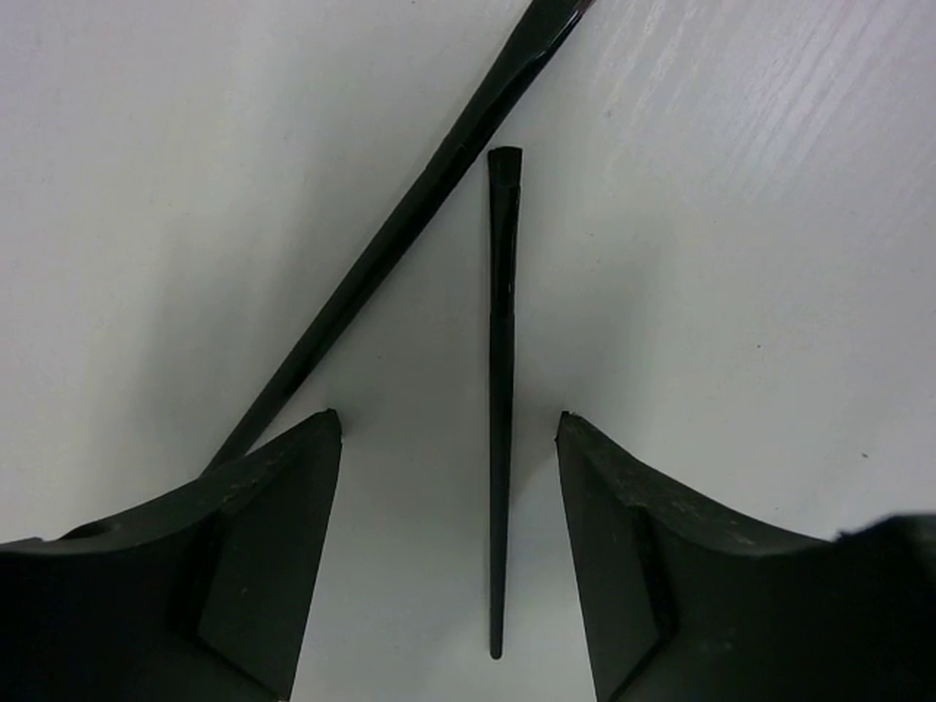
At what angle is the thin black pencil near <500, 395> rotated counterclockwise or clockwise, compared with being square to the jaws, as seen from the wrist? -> 0°
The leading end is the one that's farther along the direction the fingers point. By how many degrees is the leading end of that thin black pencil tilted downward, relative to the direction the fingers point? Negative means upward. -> -67
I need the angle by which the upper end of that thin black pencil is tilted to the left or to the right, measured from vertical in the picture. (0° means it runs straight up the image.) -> 1° to the right
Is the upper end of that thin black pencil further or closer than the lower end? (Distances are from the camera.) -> closer
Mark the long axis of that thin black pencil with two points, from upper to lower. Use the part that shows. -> <503, 148> and <497, 658>
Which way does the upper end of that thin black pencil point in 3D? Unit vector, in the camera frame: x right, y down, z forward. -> (-0.02, -0.89, -0.46)
